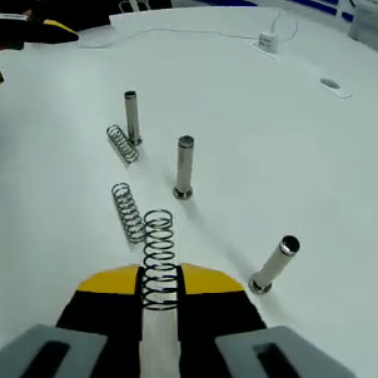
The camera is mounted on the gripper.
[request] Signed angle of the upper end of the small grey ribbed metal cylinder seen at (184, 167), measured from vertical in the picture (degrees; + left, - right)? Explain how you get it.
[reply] Ends: upper (186, 135); lower (182, 198)
Result: -3
